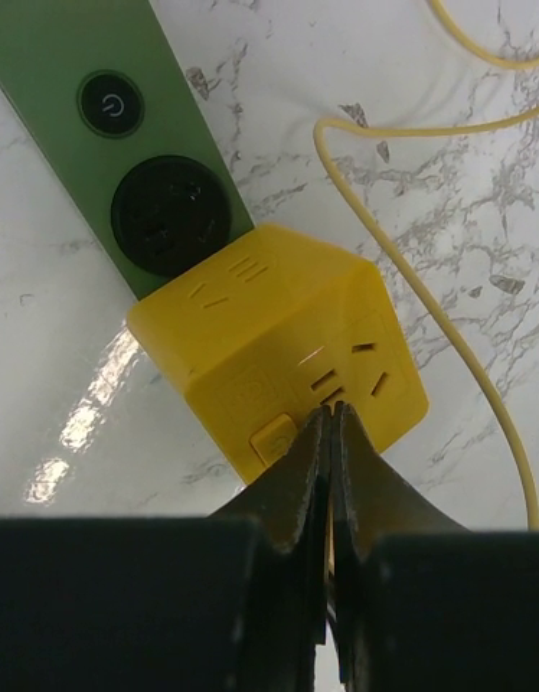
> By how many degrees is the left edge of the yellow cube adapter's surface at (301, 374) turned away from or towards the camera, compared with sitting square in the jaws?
Towards the camera by 32°
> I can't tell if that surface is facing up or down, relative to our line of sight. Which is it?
Down
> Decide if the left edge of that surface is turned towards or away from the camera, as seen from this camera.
Towards the camera
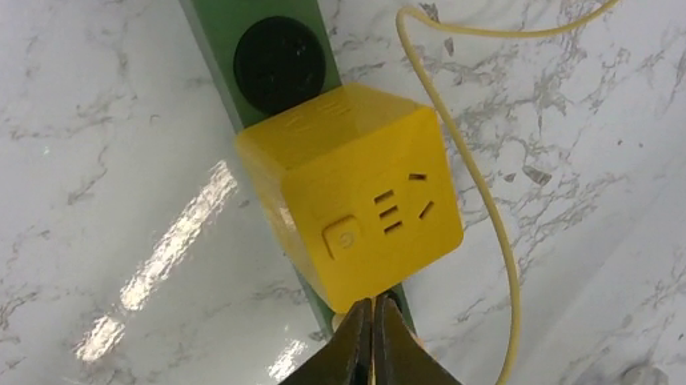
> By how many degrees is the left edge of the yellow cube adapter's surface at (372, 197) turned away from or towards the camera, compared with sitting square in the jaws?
Towards the camera by 28°
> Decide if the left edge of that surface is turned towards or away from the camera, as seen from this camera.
Towards the camera
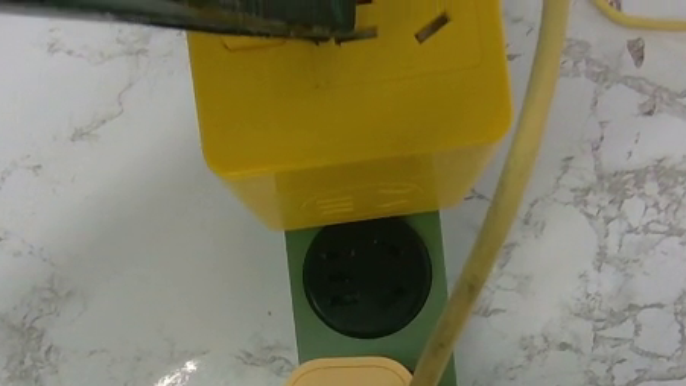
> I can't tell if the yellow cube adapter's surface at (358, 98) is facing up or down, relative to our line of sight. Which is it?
Up
